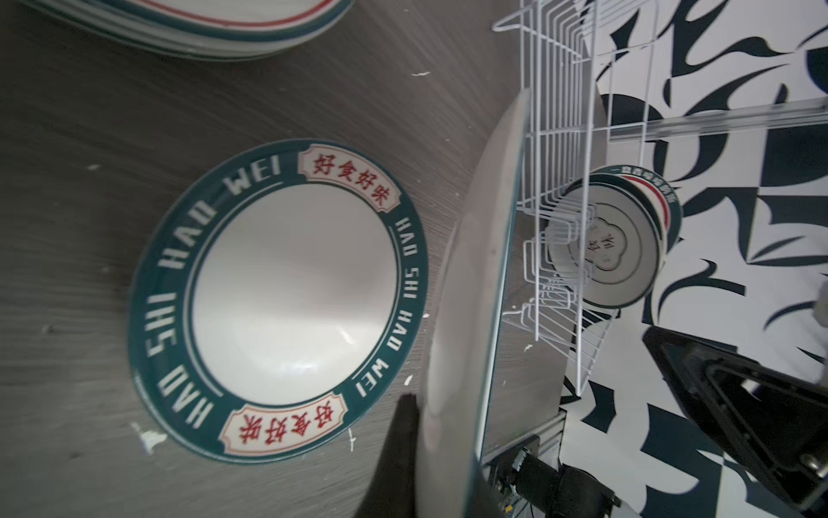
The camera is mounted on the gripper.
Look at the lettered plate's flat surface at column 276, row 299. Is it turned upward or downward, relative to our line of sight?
Down
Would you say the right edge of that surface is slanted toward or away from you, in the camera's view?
Away
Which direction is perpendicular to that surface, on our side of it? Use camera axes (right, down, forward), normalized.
(0.69, 0.13, -0.71)
